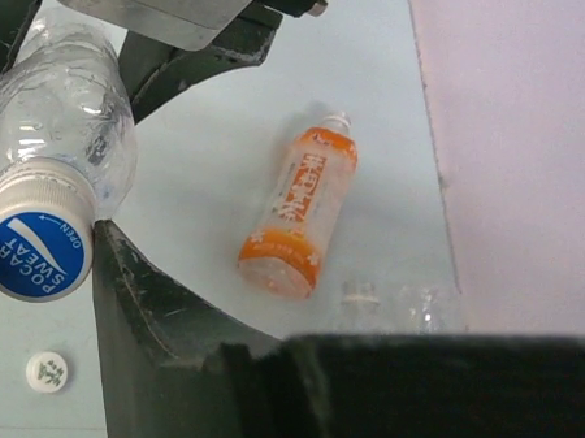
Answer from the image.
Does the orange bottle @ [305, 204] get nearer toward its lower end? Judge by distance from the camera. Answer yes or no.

Yes.

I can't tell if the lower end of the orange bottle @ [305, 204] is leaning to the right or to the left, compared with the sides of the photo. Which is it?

To the left.

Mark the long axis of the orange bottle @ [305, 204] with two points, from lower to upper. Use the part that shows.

[270, 291] and [341, 114]

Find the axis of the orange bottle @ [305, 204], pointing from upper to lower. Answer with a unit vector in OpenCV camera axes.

x=-0.30, y=0.76, z=-0.58

